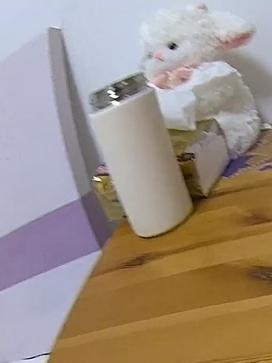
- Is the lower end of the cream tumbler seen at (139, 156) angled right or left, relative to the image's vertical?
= right
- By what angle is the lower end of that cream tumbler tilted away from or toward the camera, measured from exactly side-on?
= away by 15°
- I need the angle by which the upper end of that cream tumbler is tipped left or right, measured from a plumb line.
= right by 2°
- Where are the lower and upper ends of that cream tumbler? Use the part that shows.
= (166, 231) and (117, 81)
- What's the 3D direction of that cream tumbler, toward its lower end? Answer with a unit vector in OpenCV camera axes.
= [0.37, 0.88, 0.30]
